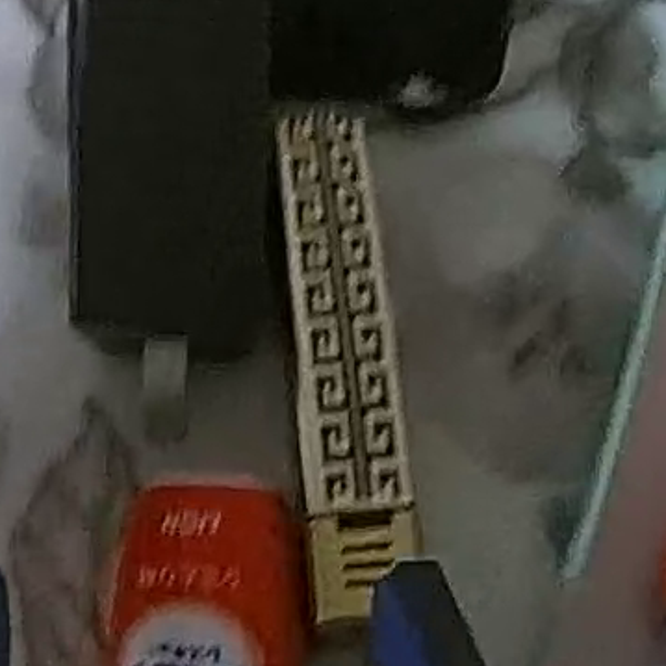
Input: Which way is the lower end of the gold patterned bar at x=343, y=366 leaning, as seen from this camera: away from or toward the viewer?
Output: toward the viewer
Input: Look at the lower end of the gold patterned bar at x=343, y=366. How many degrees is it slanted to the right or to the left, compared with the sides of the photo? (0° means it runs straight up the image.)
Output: 5 degrees to the right
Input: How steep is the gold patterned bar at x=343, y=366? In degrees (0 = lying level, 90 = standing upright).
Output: 0 degrees
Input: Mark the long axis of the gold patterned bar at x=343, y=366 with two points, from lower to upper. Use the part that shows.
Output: x=362, y=623 and x=319, y=110
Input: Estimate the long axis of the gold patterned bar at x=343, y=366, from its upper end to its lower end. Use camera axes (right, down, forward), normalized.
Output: [0.08, 0.93, -0.36]
